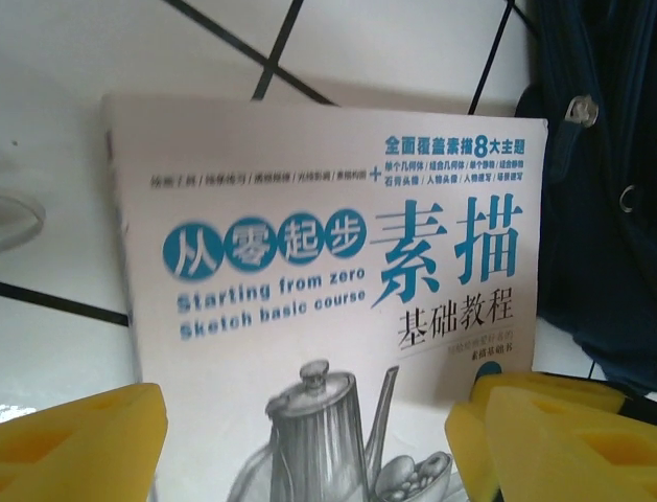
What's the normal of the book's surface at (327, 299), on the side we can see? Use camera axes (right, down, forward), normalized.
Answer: x=0.48, y=0.14, z=-0.87
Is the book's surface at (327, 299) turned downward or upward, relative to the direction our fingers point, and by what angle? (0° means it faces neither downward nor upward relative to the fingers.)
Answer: 17° upward.
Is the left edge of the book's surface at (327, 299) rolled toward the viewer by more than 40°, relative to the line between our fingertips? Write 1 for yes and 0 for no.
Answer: 0
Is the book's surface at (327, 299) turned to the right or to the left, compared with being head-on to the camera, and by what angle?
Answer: 30° to the right.
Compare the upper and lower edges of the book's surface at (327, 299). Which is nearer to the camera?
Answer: The upper edge.
